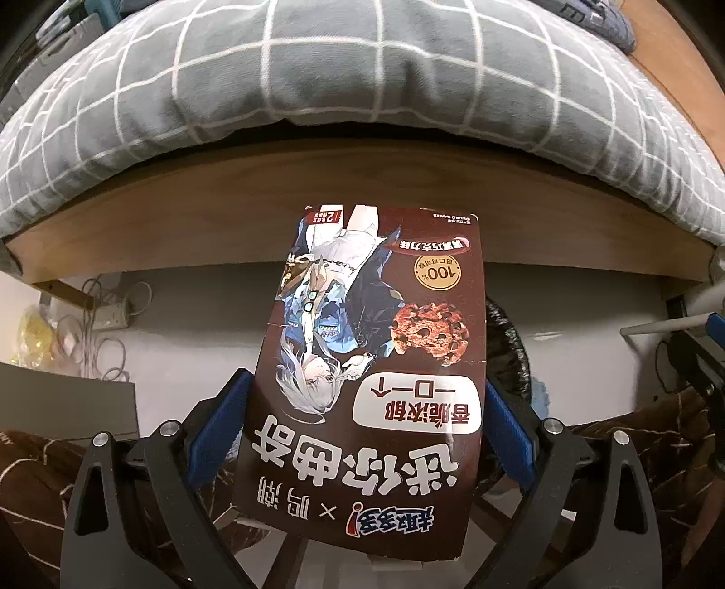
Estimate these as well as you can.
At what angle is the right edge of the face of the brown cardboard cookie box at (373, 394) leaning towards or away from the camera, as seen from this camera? Towards by 6 degrees
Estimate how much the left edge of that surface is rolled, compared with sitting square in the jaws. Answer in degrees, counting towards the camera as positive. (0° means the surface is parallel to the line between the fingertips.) -9
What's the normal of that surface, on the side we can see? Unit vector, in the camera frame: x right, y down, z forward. (-0.14, -0.45, -0.88)
